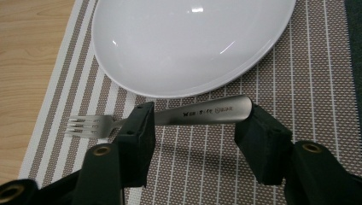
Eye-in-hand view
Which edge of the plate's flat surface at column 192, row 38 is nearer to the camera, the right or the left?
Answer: The right edge
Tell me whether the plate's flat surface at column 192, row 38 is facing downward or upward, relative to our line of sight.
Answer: Upward
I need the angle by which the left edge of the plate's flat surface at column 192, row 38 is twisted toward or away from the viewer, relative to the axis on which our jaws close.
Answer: 17° away from the viewer
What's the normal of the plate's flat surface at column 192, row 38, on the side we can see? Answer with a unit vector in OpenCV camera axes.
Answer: x=-0.29, y=-0.28, z=-0.91
